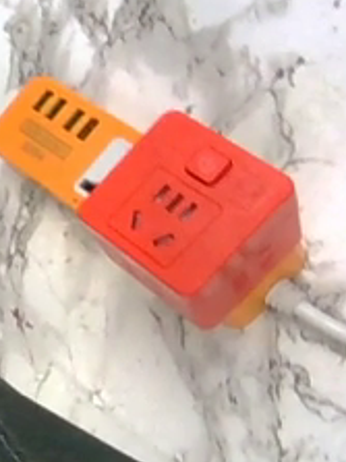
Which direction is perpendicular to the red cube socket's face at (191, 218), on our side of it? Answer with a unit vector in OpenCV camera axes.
x=-0.20, y=-0.32, z=-0.93
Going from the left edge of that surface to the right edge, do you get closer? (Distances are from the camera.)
yes
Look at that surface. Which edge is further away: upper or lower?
upper
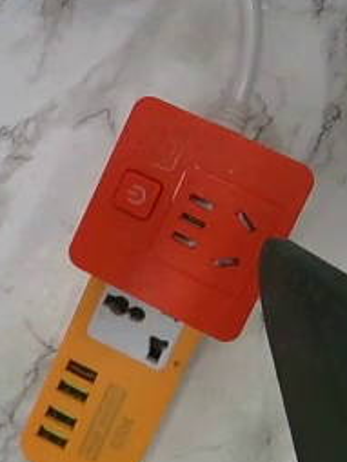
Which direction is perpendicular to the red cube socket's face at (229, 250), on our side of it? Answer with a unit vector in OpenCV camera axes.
x=-0.11, y=0.09, z=-0.99
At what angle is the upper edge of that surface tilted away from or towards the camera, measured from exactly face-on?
towards by 7°
